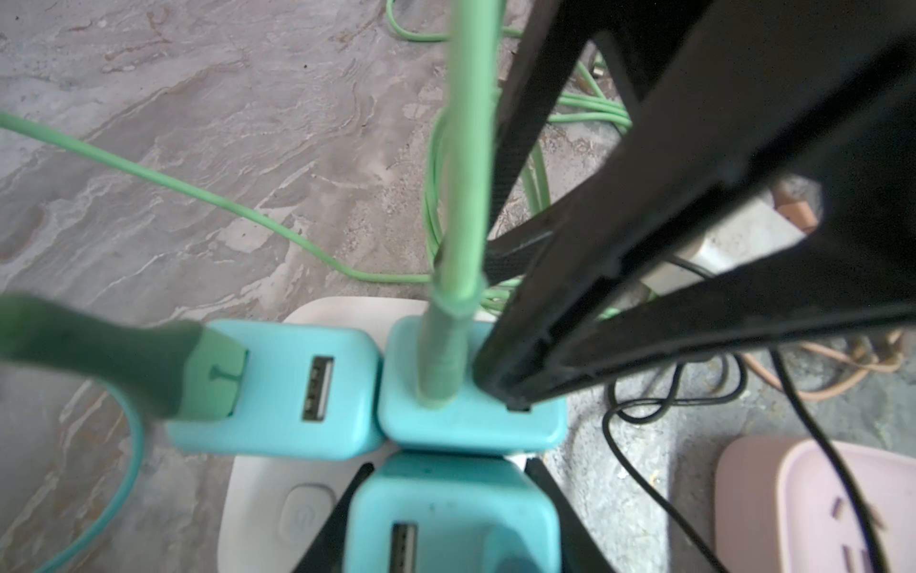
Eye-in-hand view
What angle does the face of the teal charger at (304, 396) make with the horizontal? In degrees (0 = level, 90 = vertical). 2 deg
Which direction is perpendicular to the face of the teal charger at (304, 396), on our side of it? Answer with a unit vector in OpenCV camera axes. x=0.12, y=-0.37, z=-0.92
